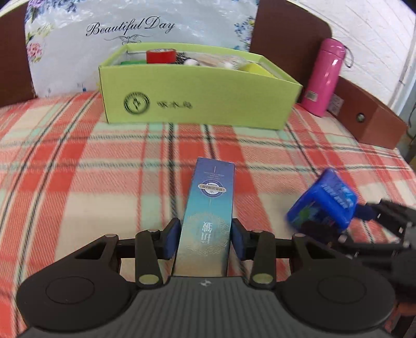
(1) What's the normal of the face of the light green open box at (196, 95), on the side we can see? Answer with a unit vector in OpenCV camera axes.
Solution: x=0.15, y=0.76, z=-0.63
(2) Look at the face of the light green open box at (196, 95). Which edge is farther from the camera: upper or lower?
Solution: lower
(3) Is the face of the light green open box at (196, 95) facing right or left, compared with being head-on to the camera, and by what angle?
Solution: 7 degrees right
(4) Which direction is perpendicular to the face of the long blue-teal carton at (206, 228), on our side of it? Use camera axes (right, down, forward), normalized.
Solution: x=0.08, y=-0.70, z=-0.71
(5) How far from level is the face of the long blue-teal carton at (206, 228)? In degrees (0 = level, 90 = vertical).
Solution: 5 degrees
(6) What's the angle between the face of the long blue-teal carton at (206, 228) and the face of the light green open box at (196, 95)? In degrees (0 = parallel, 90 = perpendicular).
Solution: 86 degrees
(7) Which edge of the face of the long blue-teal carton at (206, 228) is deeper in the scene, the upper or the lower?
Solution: upper
